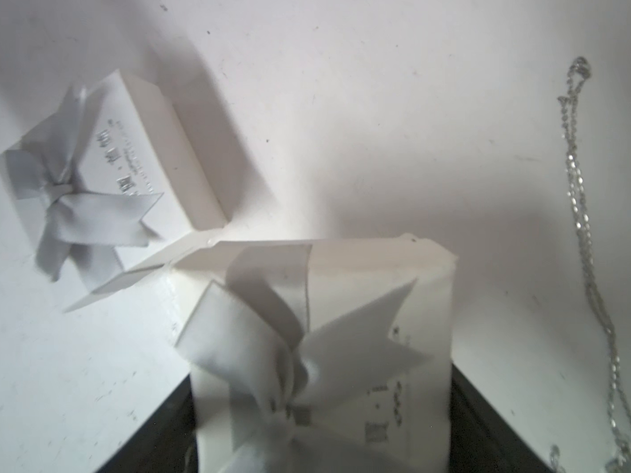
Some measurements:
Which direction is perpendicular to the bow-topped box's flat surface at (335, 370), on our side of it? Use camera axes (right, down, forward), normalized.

x=0.08, y=0.13, z=-0.99

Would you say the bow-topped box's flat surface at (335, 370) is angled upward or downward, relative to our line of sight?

Down

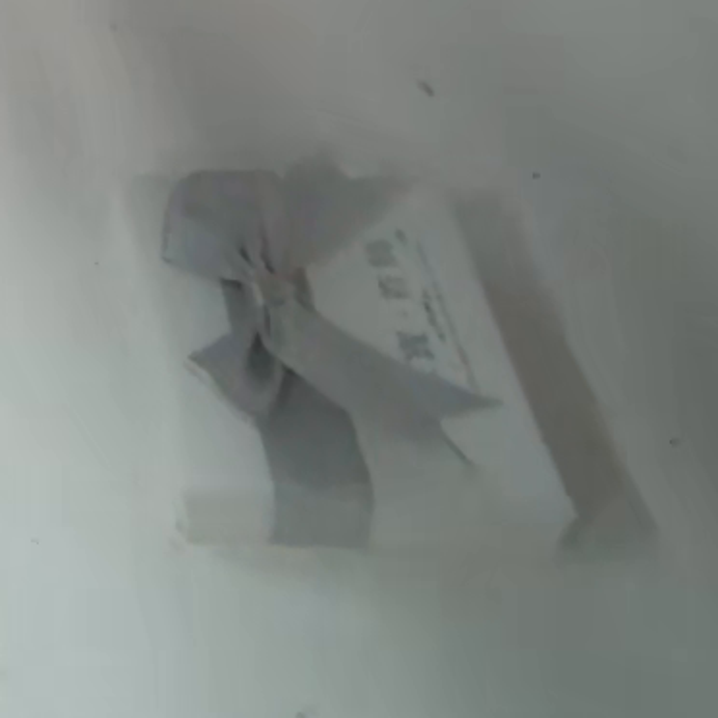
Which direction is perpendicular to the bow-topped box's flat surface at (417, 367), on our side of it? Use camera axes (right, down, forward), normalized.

x=0.18, y=-0.40, z=-0.90

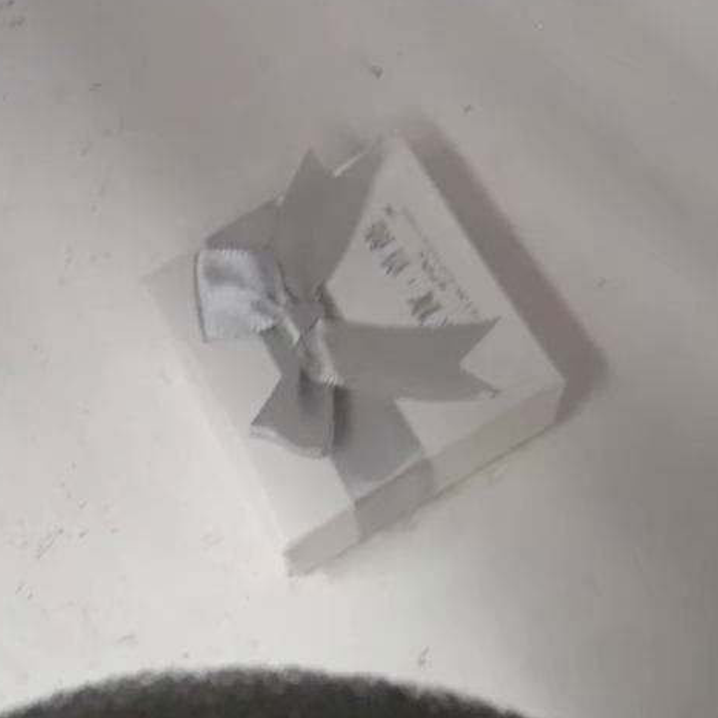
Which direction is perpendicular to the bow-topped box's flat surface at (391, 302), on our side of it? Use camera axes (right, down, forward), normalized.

x=-0.01, y=-0.41, z=-0.91

